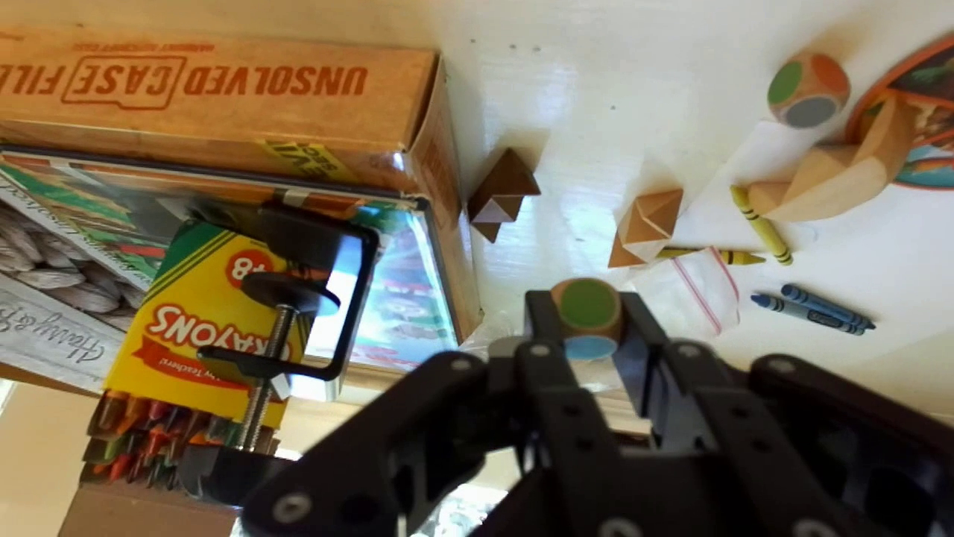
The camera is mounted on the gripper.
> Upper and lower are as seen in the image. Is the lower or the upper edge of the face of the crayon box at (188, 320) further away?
The upper edge
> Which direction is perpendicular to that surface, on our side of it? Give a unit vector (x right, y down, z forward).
[0.39, -0.33, -0.86]
